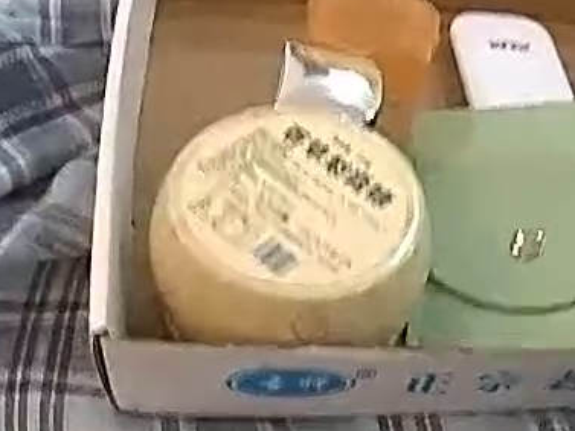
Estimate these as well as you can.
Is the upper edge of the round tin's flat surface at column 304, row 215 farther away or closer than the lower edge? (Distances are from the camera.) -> Farther away
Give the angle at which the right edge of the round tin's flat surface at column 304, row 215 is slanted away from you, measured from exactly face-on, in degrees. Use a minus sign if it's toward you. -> 7
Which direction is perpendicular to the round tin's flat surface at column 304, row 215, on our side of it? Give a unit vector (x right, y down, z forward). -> [0.09, -0.64, -0.76]
